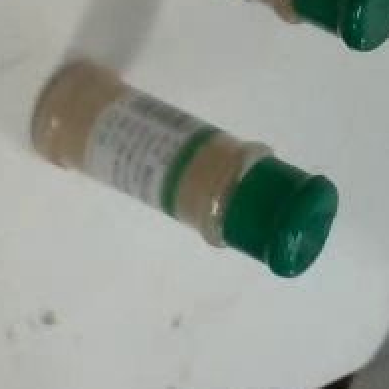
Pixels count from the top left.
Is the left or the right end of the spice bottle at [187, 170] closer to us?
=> right
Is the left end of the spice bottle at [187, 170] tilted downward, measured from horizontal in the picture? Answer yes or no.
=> no
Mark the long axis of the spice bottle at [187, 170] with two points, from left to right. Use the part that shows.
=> [42, 91] and [323, 245]
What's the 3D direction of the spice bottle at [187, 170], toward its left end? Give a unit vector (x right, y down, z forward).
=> [-0.78, -0.45, 0.44]
